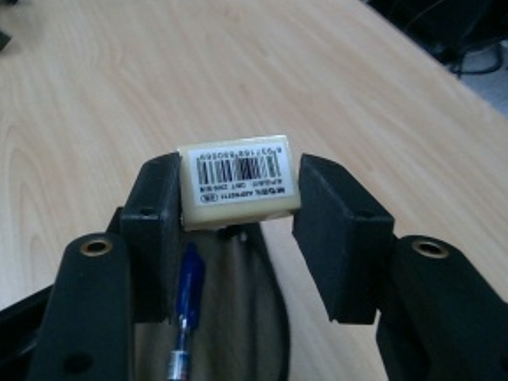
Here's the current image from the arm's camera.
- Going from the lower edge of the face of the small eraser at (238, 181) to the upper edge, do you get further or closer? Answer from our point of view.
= Further.
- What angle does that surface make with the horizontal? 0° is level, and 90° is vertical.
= 23°.
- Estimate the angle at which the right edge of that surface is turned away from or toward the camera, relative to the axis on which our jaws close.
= Away by 3°.
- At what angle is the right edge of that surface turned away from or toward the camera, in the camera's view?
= Away by 9°.
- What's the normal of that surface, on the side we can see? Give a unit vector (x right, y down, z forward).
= [0.18, -0.19, -0.96]
